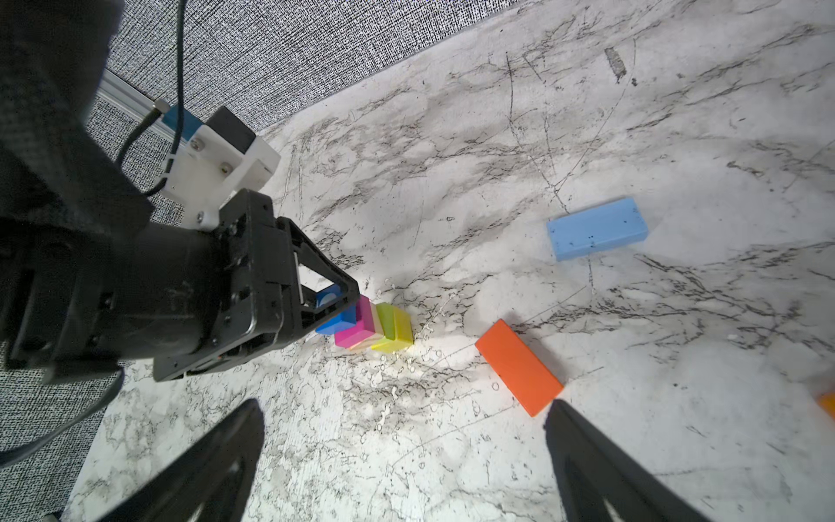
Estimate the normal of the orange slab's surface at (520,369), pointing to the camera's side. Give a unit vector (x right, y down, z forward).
[-0.47, -0.35, -0.81]
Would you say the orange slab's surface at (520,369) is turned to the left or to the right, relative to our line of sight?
left
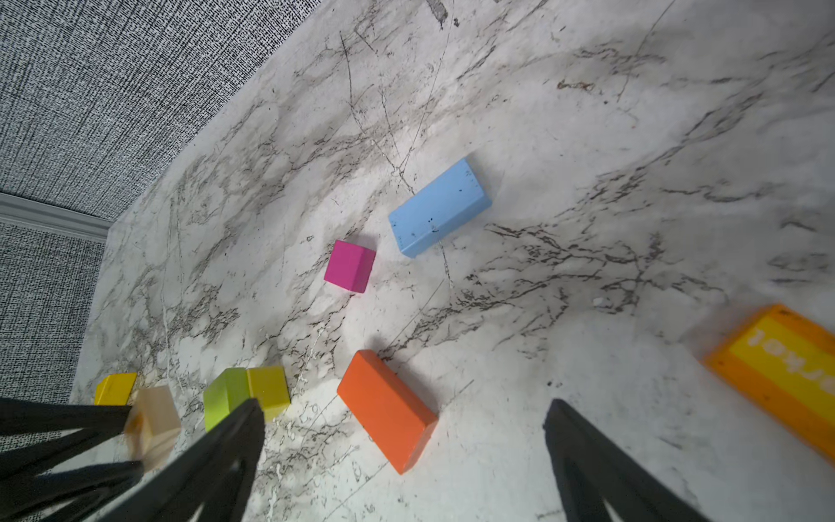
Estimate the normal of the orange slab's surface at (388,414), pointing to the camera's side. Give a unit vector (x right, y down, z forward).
[-0.52, -0.21, -0.83]
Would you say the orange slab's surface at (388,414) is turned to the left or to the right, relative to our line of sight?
left
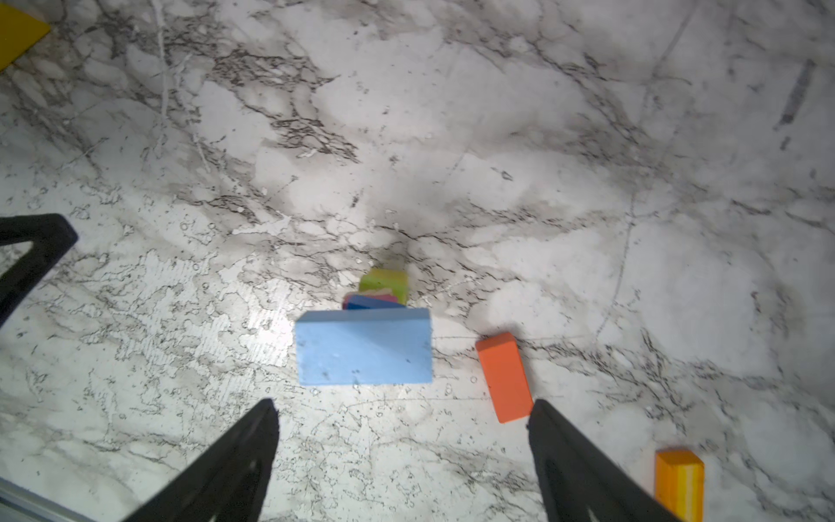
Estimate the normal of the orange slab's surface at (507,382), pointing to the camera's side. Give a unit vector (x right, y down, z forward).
[-0.01, 0.18, -0.98]
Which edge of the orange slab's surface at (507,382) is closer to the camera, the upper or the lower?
upper
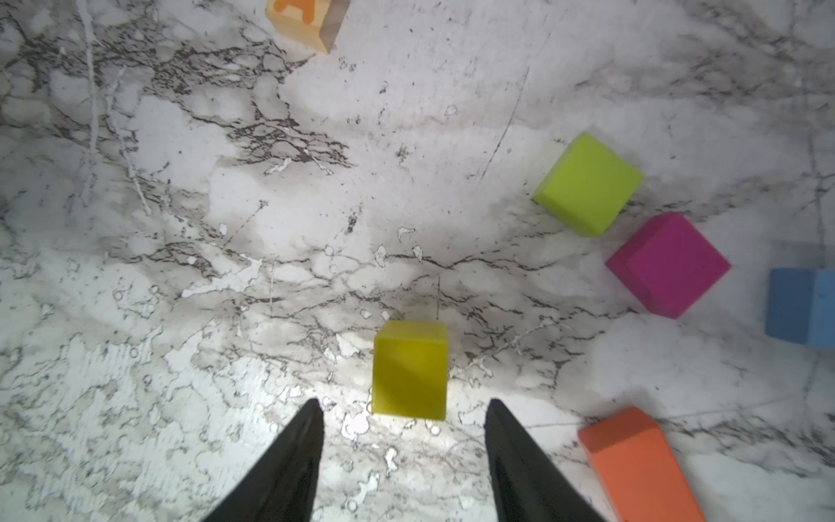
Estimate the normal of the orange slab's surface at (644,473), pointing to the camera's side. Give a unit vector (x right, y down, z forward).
[-0.08, 0.02, -1.00]
